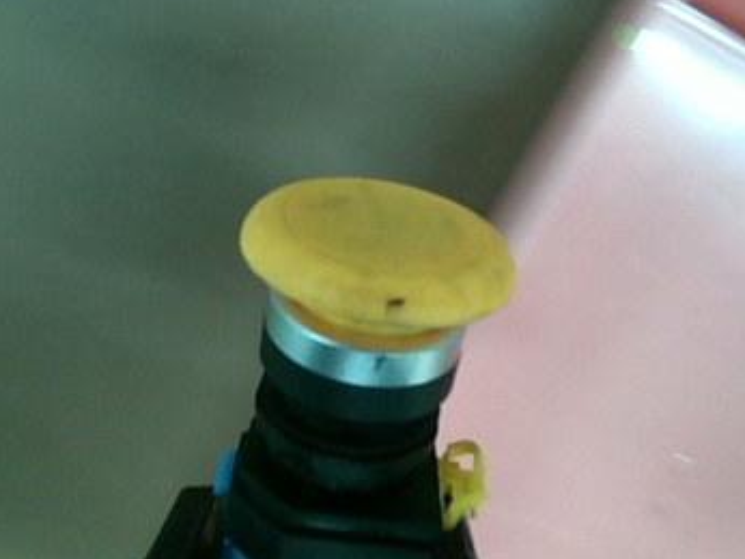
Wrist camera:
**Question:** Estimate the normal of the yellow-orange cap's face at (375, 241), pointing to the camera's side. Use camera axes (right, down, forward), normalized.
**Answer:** (0.12, -0.81, -0.57)

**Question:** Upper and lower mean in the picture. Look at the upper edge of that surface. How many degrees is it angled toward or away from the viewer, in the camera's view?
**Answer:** 58° away

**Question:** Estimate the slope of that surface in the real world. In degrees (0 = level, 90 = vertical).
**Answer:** 75°

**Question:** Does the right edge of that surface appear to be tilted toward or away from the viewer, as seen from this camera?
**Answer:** away

